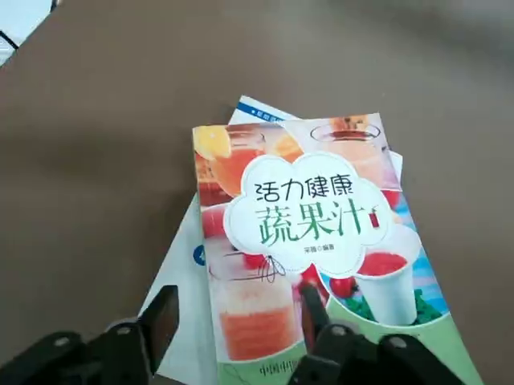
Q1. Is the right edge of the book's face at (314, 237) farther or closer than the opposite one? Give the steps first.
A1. Normal (right, down, forward): x=0.12, y=-0.45, z=-0.89
Result: Farther.

